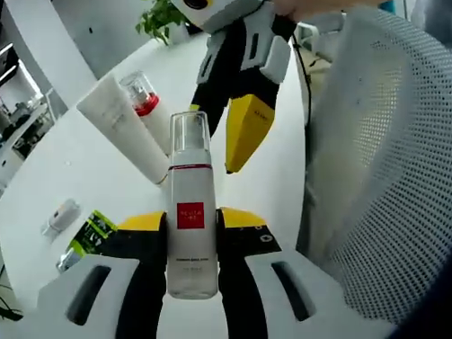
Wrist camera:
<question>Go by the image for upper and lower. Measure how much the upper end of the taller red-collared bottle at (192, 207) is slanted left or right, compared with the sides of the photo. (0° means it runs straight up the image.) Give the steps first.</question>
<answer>Ends: upper (189, 111); lower (194, 299)
Result: Left by 2°.</answer>
